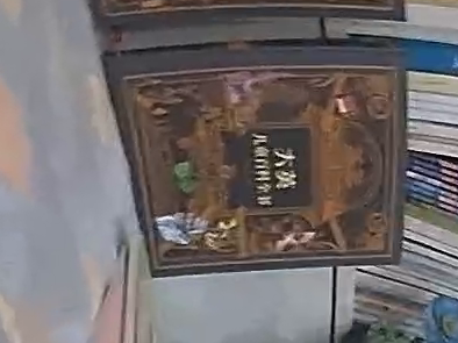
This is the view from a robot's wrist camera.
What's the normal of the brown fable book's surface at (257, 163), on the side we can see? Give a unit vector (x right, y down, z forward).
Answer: x=0.16, y=0.39, z=-0.91
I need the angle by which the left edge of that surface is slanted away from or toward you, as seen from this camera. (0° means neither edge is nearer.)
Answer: 12° toward
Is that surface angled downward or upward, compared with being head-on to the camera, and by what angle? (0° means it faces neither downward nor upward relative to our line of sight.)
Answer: 23° down
